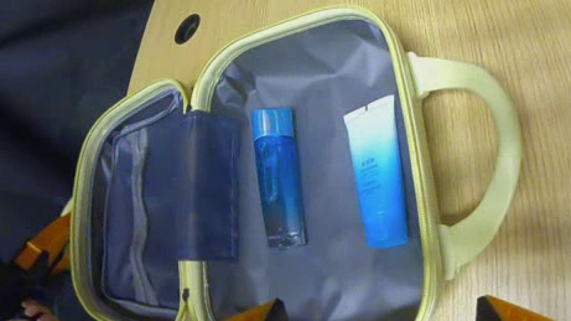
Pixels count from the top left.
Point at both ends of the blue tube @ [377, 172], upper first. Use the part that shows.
[365, 97] and [389, 247]
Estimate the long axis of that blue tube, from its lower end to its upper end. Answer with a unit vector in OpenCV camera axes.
[-0.03, -0.91, 0.41]
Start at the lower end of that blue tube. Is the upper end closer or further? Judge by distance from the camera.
further
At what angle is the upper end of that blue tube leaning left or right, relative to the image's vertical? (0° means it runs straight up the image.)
left by 9 deg
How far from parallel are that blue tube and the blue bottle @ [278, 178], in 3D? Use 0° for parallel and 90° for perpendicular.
9 deg
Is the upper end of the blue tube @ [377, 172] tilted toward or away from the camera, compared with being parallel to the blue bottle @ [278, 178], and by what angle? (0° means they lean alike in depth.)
away from the camera by 9 deg
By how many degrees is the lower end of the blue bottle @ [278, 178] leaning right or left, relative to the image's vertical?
right by 7 deg
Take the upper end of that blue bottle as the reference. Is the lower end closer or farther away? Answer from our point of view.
closer
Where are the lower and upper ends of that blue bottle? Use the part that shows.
[287, 247] and [271, 108]
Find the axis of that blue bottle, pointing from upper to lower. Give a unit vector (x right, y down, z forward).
[0.10, 0.96, -0.28]
